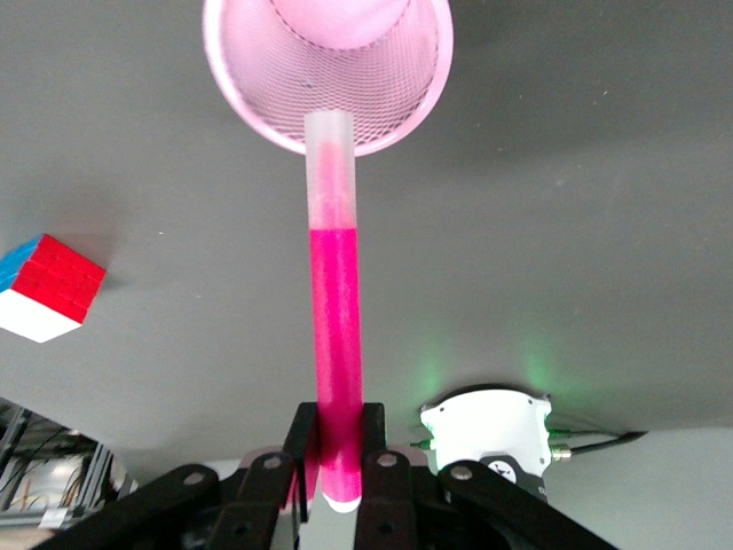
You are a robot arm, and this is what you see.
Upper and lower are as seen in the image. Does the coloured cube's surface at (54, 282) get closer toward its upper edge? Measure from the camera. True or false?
false

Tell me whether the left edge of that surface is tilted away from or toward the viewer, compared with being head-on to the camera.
toward

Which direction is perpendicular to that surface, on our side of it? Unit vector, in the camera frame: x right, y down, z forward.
(0.86, -0.31, -0.40)

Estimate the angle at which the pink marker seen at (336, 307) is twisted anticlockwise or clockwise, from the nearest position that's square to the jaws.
anticlockwise by 1°

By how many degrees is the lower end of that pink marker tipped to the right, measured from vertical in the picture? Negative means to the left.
3

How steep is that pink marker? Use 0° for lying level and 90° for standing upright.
45°

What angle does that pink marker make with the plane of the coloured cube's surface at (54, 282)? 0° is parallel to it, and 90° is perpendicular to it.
19°

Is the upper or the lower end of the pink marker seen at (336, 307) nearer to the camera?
upper

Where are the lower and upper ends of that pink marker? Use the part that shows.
(345, 511) and (328, 111)

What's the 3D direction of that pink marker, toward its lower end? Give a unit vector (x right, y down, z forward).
(0.04, 0.99, 0.10)

